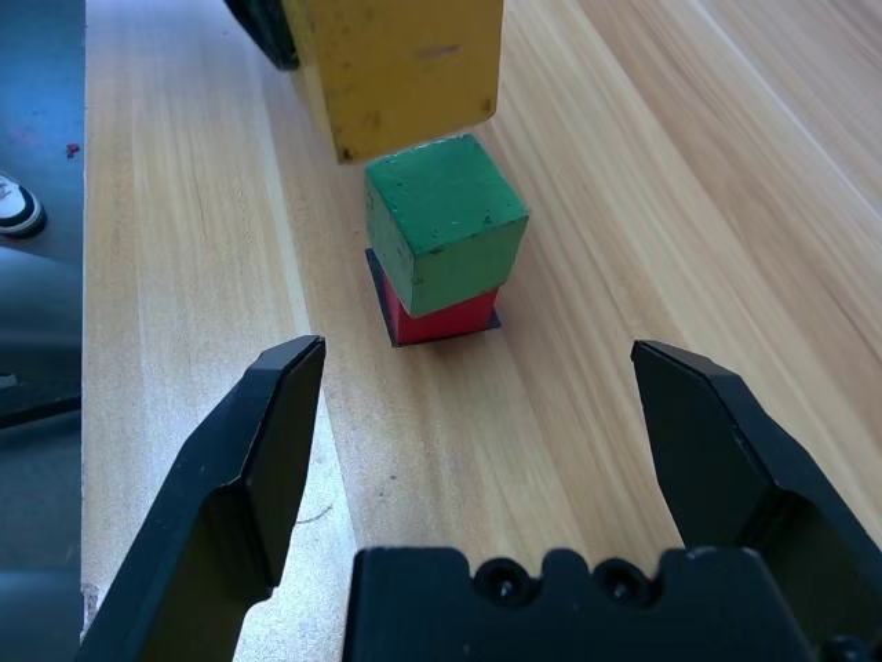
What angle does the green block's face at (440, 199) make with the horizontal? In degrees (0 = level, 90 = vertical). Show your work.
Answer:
Normal (right, down, forward): [0.07, -0.47, -0.88]
Up: [0.09, -0.48, -0.87]
Result: 1°.
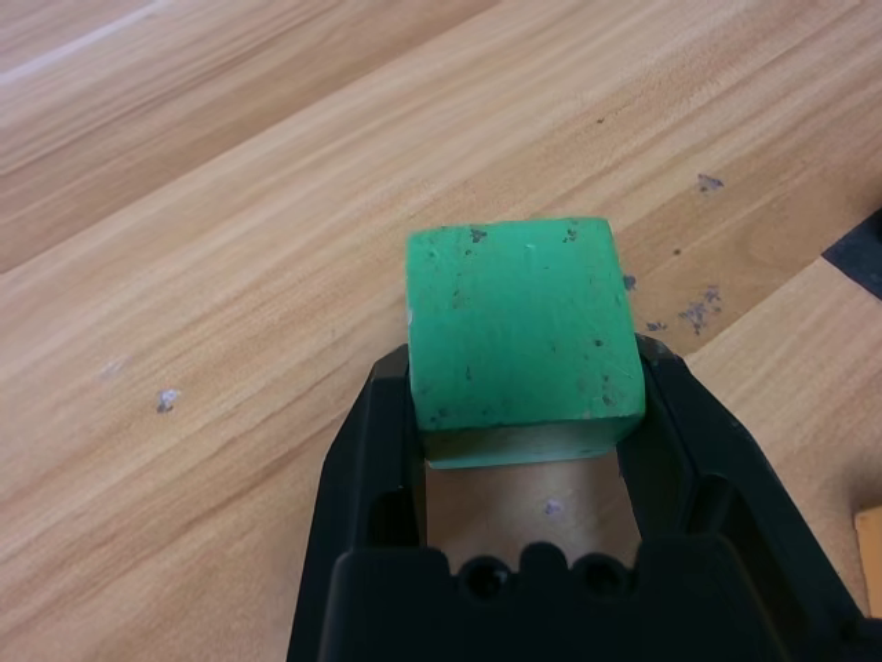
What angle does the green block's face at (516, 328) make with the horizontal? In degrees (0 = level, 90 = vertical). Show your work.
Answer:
Normal (right, down, forward): [-0.05, -0.37, -0.93]
Up: [-0.07, -0.42, -0.91]
Result: 3°.
